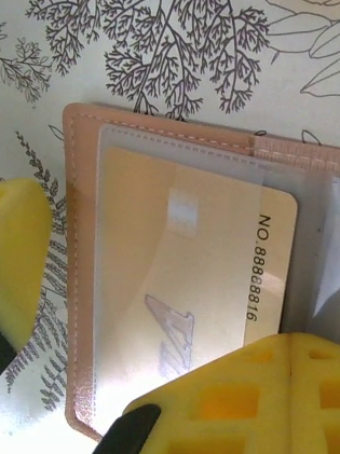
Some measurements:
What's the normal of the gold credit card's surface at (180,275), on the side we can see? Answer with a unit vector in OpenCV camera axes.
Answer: (-0.67, 0.22, -0.71)
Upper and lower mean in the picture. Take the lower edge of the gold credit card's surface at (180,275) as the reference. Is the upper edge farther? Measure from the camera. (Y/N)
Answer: N
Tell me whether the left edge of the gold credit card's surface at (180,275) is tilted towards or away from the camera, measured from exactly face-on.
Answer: away from the camera
